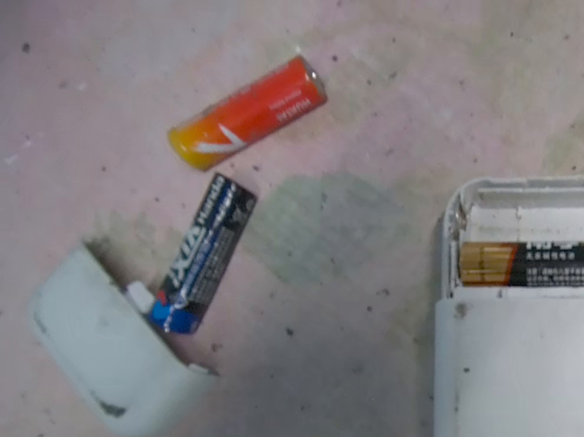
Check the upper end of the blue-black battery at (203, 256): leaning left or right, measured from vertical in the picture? Right
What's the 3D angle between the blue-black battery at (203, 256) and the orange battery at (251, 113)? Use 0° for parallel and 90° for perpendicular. 38°
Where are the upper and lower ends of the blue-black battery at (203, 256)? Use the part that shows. (237, 183) and (168, 332)
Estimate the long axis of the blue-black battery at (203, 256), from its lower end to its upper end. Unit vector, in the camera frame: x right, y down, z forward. [0.46, -0.89, 0.07]
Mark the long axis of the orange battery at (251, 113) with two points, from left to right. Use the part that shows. (181, 157) and (316, 73)
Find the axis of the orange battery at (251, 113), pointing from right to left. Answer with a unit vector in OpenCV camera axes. [-0.77, 0.52, 0.38]
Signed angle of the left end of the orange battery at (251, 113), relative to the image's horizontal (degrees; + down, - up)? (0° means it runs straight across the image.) 32
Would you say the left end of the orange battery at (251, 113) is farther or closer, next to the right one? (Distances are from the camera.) Farther
